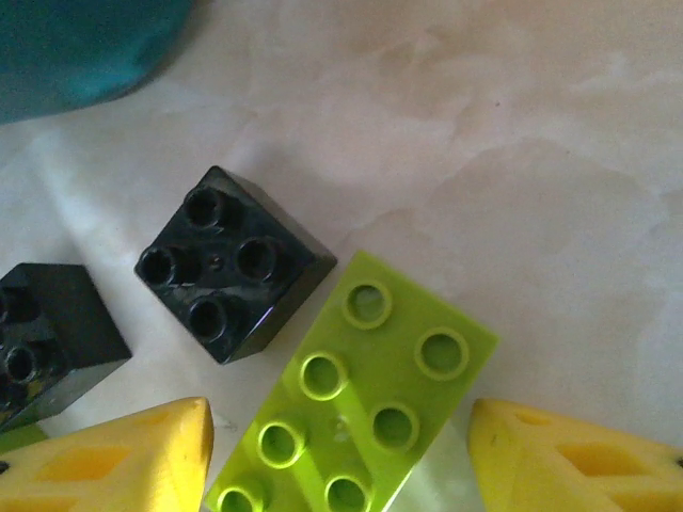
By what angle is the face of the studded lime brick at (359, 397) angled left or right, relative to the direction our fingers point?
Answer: 18 deg left.
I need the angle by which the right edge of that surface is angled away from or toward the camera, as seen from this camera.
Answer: 13 deg toward the camera.
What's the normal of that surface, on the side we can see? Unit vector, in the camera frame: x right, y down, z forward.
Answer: (-0.26, -0.08, -0.96)
